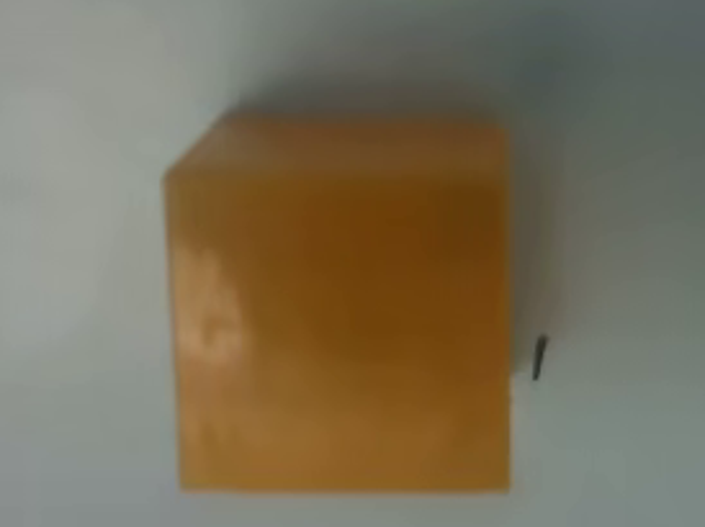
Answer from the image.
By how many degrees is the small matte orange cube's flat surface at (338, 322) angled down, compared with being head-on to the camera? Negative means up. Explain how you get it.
Normal (right, down, forward): x=-0.07, y=0.23, z=-0.97
Result: 16
